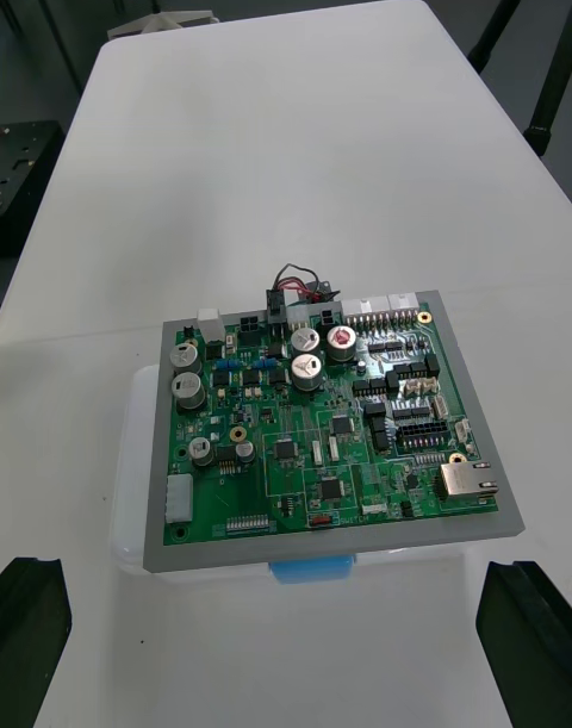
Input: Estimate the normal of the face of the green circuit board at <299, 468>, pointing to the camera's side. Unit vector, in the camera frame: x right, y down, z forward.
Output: x=-0.08, y=-0.54, z=-0.84
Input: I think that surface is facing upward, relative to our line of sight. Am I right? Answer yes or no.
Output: yes
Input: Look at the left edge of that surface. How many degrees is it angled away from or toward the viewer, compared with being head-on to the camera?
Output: away by 3°
